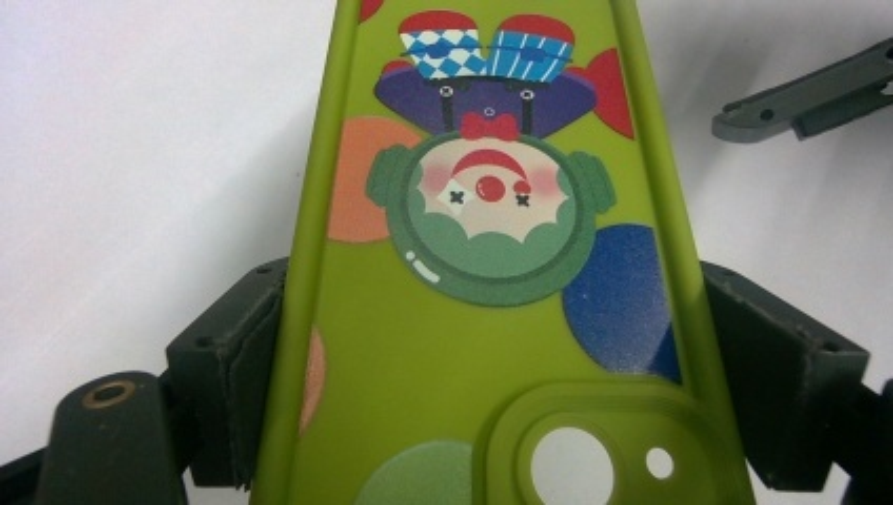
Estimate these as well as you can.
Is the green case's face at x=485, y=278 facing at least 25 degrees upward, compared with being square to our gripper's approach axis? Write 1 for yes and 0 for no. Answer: 1
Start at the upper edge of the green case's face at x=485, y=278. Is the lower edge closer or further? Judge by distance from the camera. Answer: Closer
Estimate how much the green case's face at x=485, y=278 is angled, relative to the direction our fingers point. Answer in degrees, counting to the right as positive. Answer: -1
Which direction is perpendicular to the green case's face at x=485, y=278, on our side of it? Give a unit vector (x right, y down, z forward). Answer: (-0.02, -0.39, -0.92)
